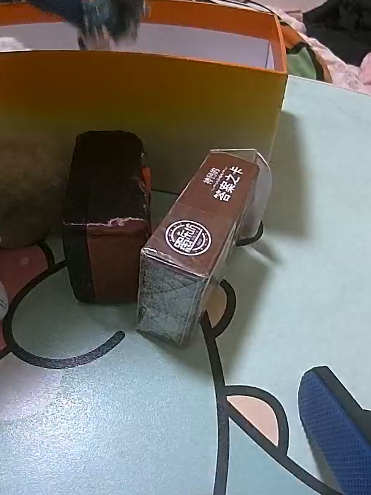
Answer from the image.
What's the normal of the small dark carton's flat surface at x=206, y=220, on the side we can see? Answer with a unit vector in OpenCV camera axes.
[0.12, -0.64, -0.76]
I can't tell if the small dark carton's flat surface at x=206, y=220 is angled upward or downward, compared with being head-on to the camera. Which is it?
Up
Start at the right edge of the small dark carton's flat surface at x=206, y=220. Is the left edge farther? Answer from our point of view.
No
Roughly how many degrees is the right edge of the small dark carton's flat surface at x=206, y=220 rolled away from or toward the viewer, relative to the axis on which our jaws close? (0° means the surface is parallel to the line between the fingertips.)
Away by 1°
